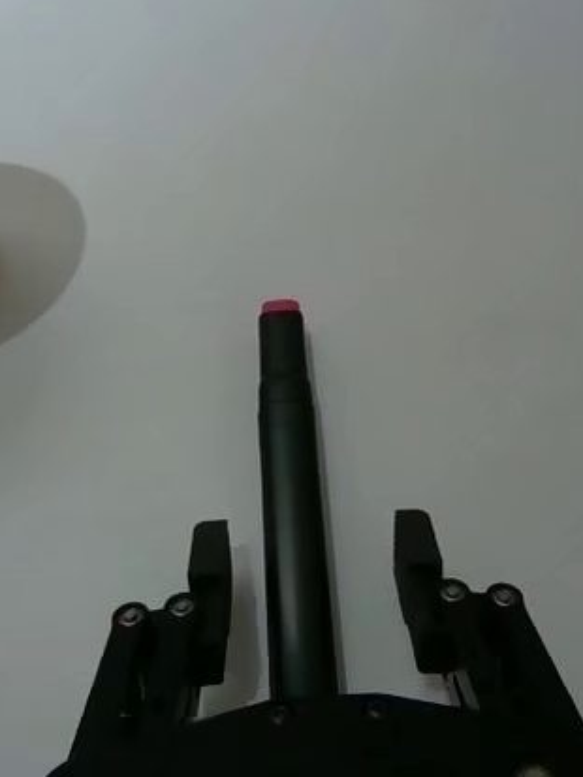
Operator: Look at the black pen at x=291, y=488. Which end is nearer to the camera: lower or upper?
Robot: lower
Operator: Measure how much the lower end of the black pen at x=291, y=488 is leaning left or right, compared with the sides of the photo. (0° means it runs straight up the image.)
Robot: 3° right
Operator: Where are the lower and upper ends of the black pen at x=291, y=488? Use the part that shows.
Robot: x=303, y=698 and x=280, y=299
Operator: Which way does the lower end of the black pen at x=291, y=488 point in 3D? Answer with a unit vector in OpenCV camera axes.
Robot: x=0.05, y=0.87, z=-0.48
